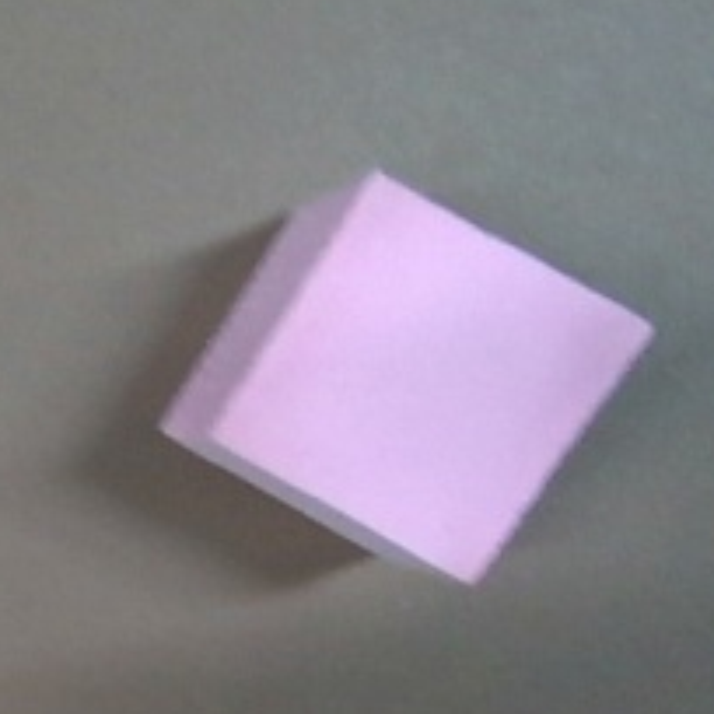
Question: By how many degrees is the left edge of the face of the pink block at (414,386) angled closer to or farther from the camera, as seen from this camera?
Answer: 19° closer

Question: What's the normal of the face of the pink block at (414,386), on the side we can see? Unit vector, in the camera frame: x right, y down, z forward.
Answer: x=0.29, y=-0.02, z=-0.96

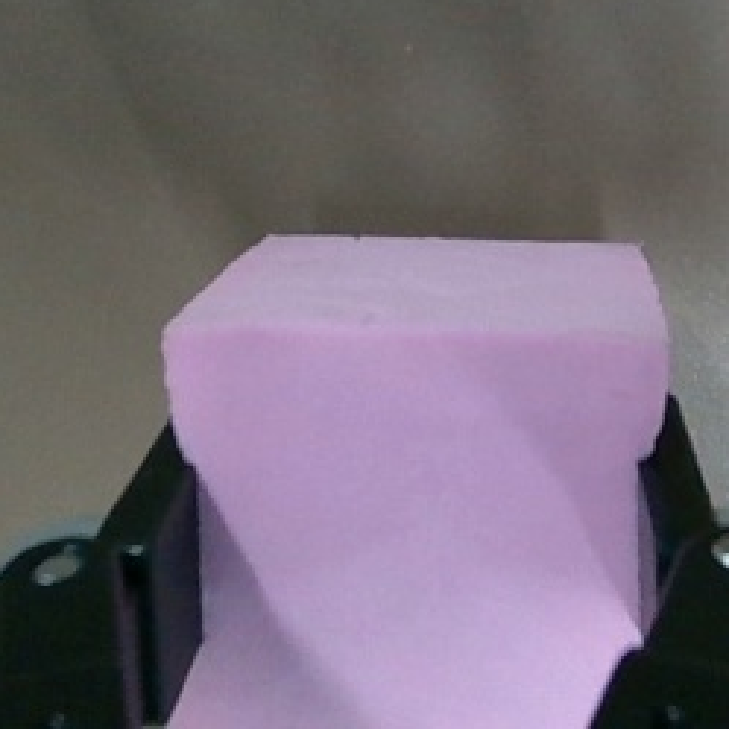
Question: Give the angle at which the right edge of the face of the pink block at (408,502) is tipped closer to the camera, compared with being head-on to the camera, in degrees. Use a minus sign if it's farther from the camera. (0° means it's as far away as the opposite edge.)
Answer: 6

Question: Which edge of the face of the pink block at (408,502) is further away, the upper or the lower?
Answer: lower

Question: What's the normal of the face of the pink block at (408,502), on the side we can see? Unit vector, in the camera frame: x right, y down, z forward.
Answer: x=-0.13, y=0.38, z=-0.91

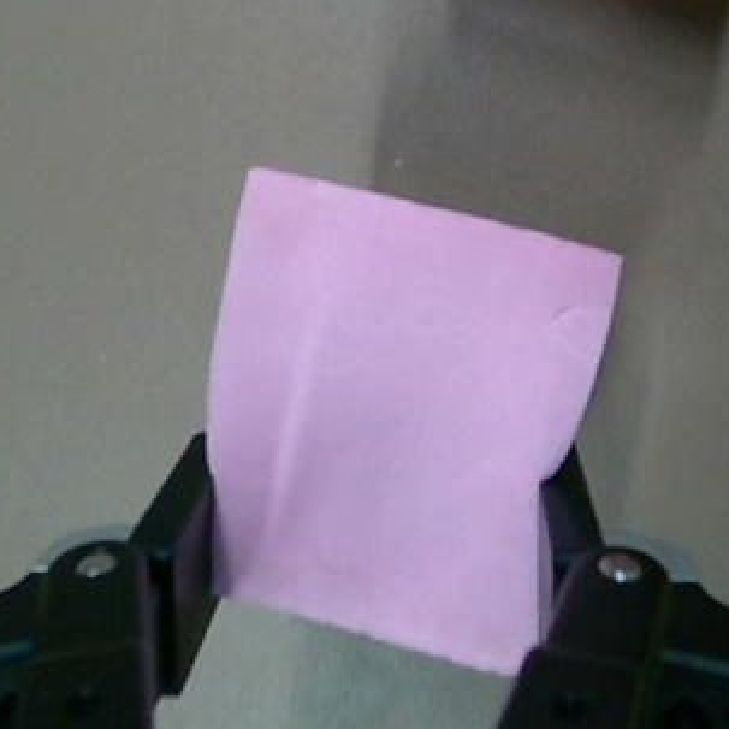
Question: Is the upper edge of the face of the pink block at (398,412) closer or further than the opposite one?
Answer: closer

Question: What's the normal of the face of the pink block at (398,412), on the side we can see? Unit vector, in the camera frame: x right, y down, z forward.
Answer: x=-0.12, y=0.14, z=-0.98

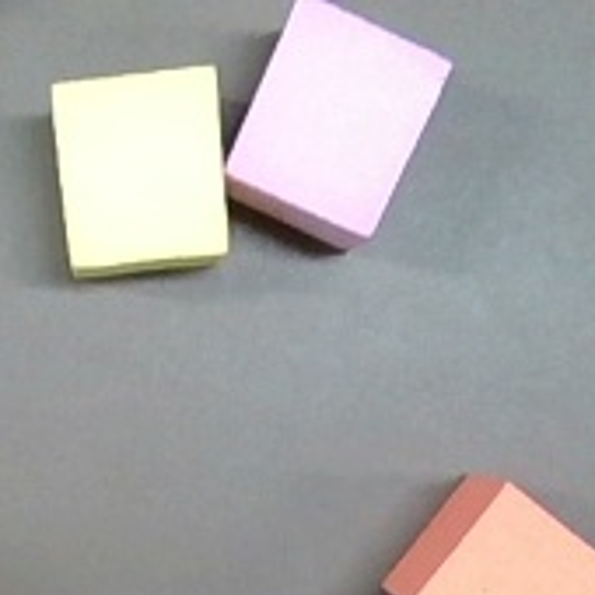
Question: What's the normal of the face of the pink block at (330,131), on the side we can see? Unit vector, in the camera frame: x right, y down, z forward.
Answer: x=0.08, y=-0.05, z=-1.00

